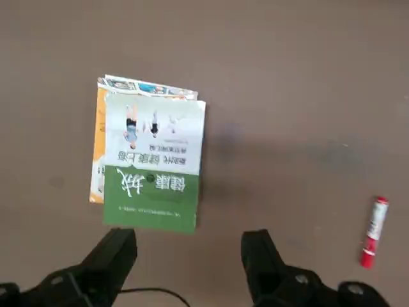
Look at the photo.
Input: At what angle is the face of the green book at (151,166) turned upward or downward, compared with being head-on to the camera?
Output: 11° down.
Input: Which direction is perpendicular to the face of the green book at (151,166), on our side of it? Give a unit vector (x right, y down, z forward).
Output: x=-0.05, y=0.14, z=-0.99
